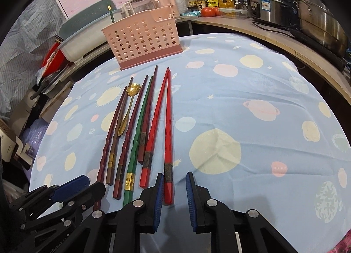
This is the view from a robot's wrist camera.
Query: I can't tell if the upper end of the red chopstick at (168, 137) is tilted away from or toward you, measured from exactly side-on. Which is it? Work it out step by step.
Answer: Ends: upper (169, 70); lower (168, 204)
Axis, lower to upper (right, down, forward): x=-0.02, y=-0.76, z=0.65
Result: Away from me
